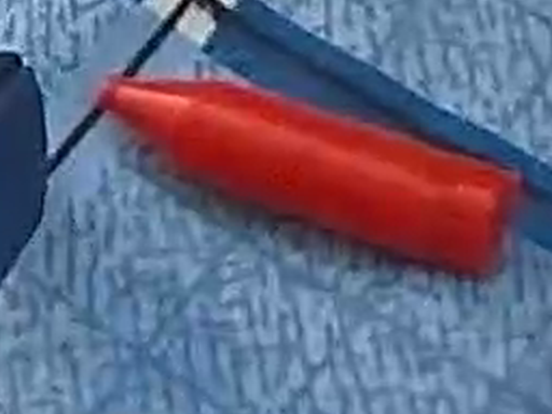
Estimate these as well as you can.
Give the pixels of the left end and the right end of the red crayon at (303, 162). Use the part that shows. (100, 89) and (508, 230)
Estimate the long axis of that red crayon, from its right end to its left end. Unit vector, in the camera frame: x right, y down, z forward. x=-0.88, y=-0.32, z=0.34
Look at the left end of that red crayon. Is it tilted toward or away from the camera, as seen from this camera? Away
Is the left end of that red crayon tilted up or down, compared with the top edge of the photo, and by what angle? 19 deg up
